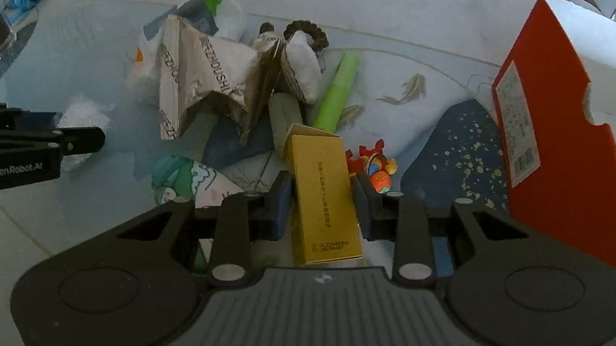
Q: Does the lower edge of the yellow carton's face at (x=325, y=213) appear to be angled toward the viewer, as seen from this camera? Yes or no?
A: Yes.
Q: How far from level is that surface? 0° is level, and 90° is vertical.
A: 17 deg.
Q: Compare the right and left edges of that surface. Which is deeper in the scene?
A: Right.
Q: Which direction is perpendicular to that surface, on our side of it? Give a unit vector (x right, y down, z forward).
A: [0.30, -0.39, -0.87]
